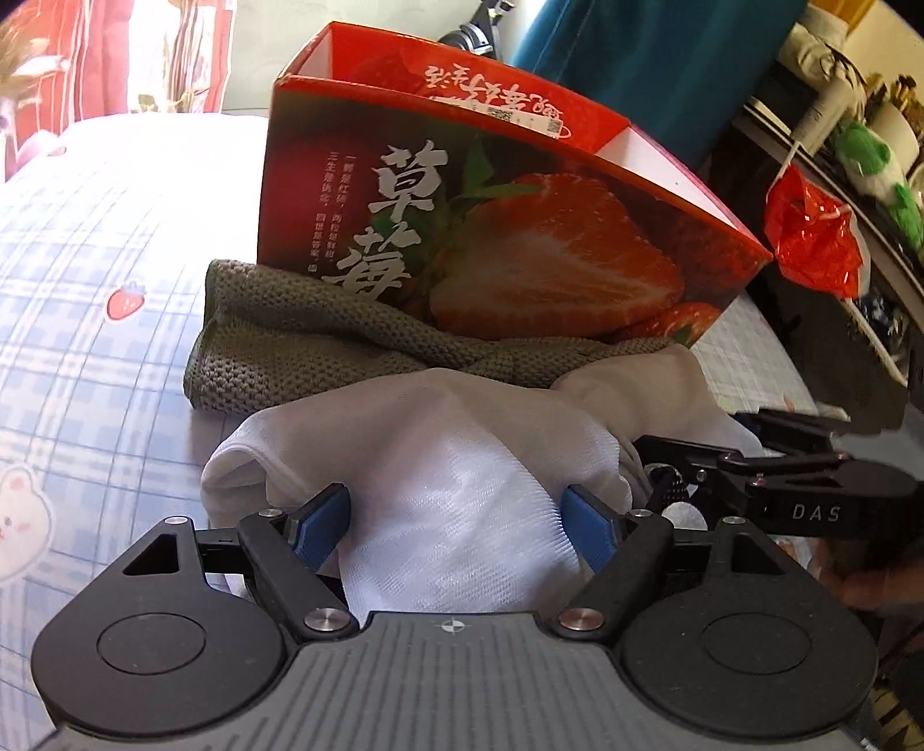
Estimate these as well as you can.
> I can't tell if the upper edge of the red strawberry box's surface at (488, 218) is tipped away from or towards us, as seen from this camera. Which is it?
towards
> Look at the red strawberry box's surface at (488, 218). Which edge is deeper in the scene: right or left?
right
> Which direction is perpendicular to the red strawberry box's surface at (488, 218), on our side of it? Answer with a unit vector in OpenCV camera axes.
[0.17, 0.79, -0.59]
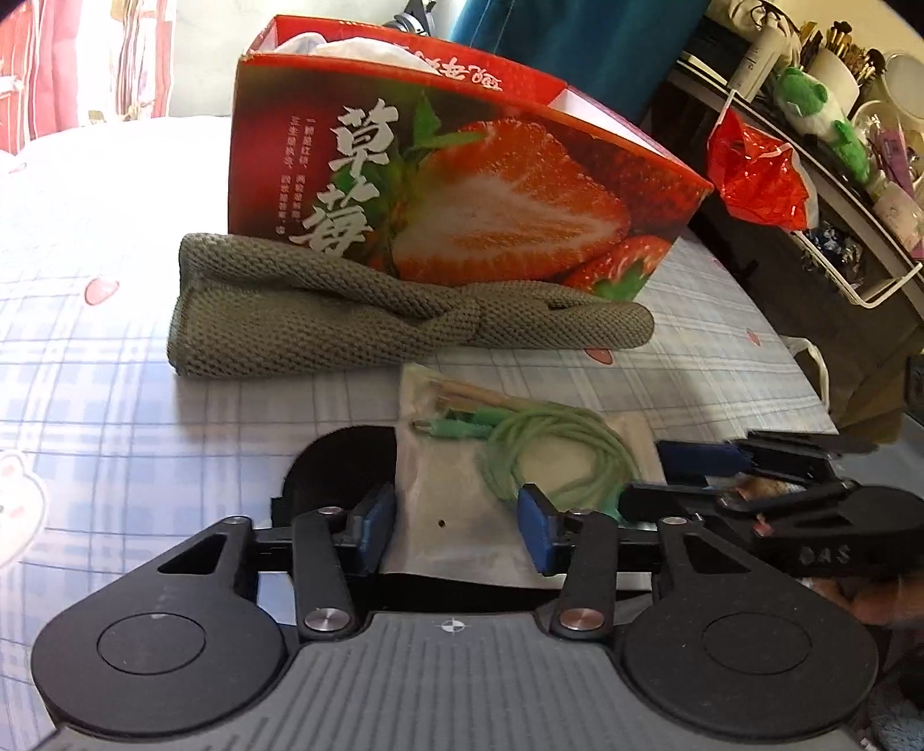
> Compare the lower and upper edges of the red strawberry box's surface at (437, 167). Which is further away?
lower
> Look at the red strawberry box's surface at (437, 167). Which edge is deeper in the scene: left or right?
right
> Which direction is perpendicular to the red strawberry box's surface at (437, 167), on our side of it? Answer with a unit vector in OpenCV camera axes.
[0.30, 0.78, -0.55]
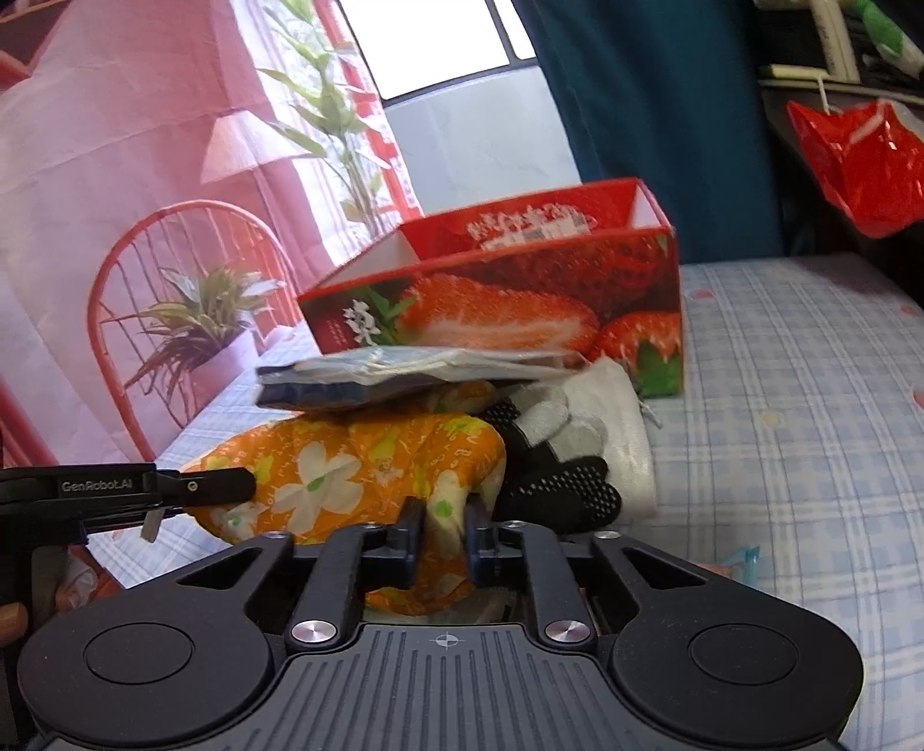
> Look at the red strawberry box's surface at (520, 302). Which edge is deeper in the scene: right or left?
left
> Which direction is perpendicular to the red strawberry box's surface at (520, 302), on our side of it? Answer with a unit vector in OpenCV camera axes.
[-0.29, 0.56, -0.77]
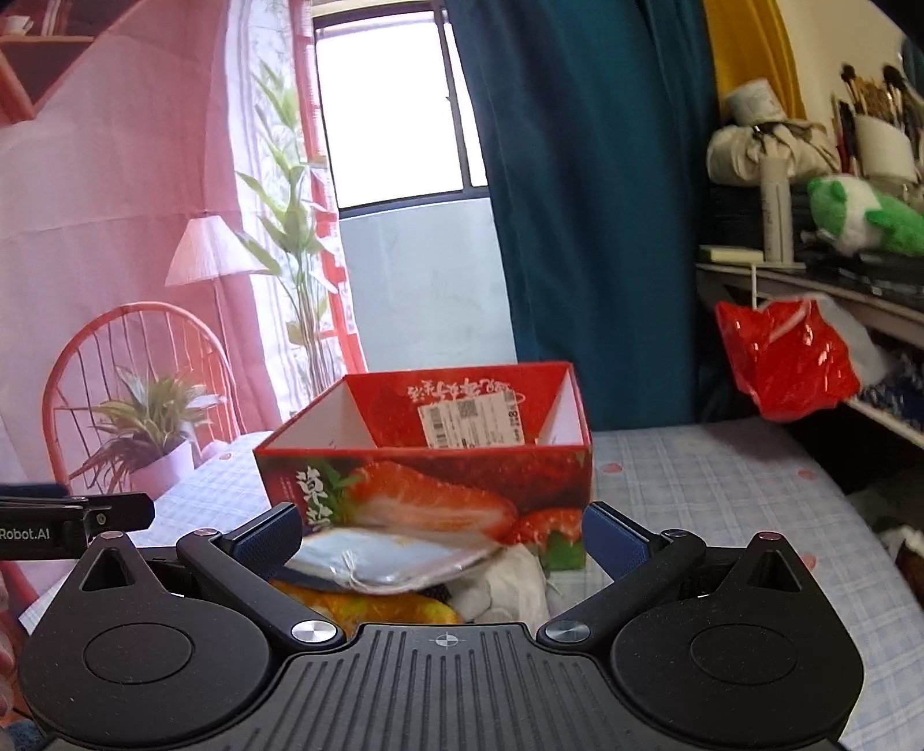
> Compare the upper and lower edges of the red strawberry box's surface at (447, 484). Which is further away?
lower
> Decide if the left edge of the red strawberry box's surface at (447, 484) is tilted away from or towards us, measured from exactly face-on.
away
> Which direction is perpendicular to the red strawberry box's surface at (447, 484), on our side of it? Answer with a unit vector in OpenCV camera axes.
[-0.17, 0.31, -0.94]
